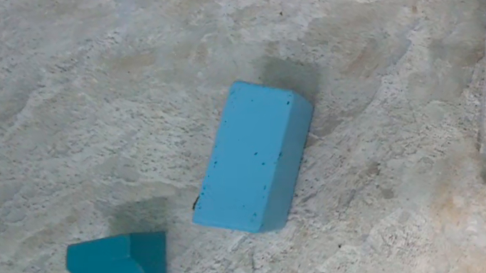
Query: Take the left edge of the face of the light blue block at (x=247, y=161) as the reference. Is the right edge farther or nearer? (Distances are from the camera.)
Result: nearer
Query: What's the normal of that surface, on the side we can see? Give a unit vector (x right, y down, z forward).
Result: x=-0.38, y=-0.13, z=-0.92
